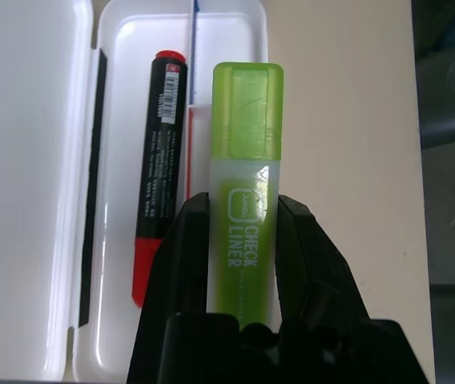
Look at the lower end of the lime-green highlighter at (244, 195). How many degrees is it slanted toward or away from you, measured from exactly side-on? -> 2 degrees away
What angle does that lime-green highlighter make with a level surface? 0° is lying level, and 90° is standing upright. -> 9 degrees
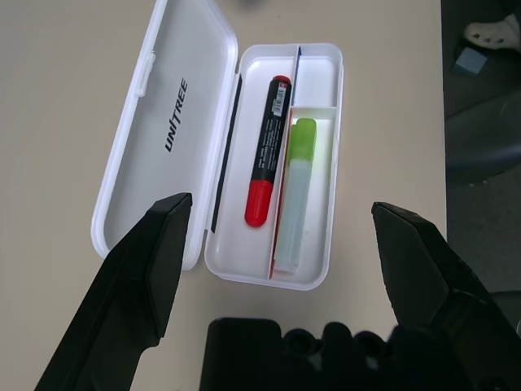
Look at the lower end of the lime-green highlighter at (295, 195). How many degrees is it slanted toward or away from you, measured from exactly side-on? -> 8 degrees toward
